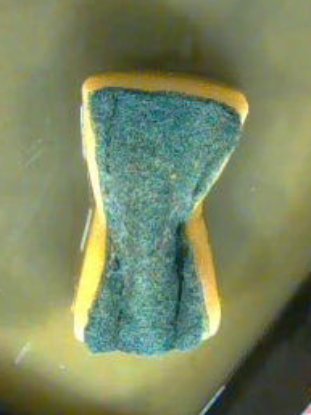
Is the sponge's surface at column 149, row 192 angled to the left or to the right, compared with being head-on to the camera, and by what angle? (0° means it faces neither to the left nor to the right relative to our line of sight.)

2° left

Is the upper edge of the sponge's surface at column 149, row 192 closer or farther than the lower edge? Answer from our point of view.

closer

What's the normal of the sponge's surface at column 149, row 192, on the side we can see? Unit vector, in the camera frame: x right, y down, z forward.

[-0.02, 0.37, -0.93]

